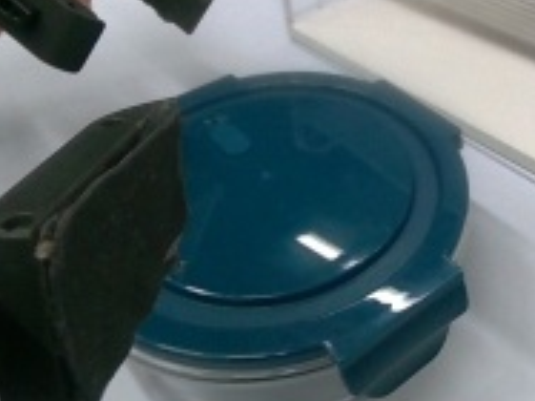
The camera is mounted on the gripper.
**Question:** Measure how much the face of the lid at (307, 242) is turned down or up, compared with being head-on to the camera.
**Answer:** 39° up

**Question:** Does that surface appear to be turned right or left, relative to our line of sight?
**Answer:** Left

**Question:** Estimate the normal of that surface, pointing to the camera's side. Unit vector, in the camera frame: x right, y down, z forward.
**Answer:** (-0.17, -0.67, -0.72)

